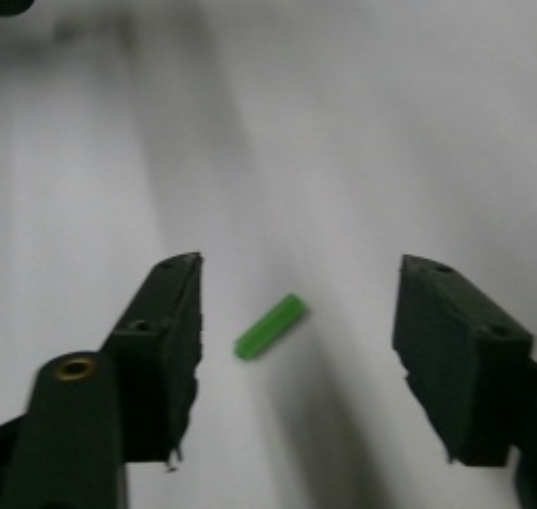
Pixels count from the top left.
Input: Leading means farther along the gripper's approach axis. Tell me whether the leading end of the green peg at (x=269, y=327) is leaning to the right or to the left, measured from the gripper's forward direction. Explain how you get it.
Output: Ends: right (x=300, y=299); left (x=237, y=356)
Axis, left to right (right, down, forward): x=0.75, y=-0.66, z=0.12
Fingers: x=-0.03, y=-0.31, z=0.95
Result: To the right.
